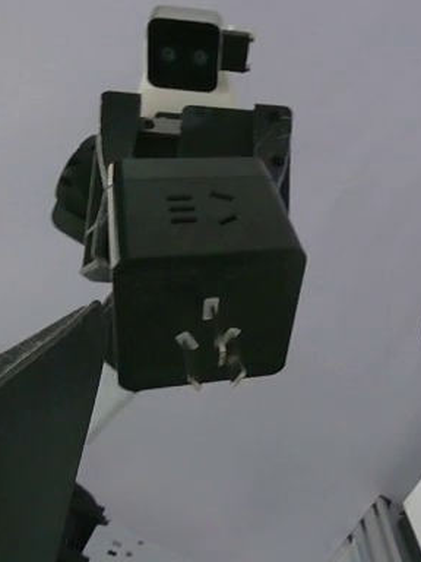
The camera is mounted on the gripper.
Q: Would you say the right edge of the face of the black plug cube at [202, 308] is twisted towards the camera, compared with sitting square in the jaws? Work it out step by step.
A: Normal (right, down, forward): x=0.12, y=0.51, z=-0.85
Line between the fingertips: x=0.99, y=0.00, z=-0.11
Result: No
